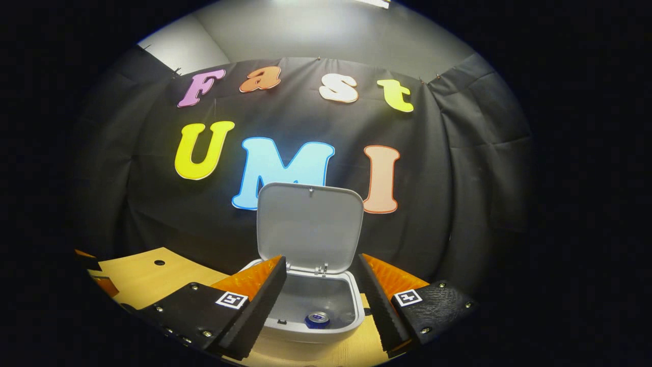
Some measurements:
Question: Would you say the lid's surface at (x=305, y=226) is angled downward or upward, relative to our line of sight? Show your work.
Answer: Normal (right, down, forward): x=0.05, y=0.08, z=-1.00
Result: Down.

